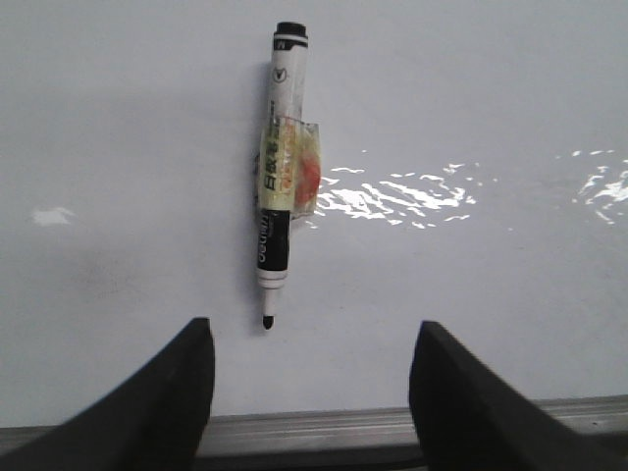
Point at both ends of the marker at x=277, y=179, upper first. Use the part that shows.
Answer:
x=288, y=22 and x=266, y=329
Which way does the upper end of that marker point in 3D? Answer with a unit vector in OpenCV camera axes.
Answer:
(0.08, -0.98, -0.19)
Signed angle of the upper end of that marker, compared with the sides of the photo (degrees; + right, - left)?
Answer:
4
